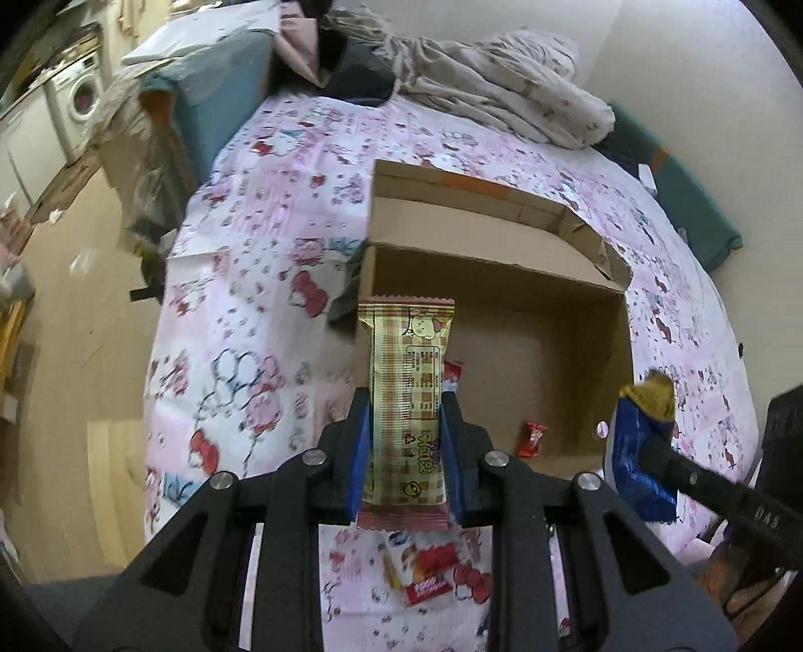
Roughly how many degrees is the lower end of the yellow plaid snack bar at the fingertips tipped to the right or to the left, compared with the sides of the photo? 3° left.
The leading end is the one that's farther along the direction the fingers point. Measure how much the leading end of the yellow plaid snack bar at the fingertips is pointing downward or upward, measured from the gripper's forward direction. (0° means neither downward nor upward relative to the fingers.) 65° up.
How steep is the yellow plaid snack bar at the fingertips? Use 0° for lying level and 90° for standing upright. 19°.
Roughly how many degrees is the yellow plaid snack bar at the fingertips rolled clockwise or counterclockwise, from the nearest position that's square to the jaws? 3° CW.
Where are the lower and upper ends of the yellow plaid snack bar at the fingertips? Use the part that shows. [402, 505] and [412, 297]
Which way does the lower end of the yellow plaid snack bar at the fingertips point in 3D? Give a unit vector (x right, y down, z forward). [-0.05, 0.99, -0.16]
